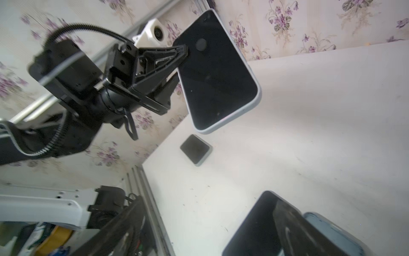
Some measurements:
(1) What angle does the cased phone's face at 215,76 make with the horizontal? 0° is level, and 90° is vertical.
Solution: 28 deg
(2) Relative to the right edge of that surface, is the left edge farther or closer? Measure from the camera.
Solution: farther
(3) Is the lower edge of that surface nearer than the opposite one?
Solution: yes
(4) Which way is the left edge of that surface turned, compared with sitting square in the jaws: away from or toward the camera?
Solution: away from the camera
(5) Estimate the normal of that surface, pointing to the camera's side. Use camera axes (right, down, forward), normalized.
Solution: [-0.52, -0.26, -0.82]
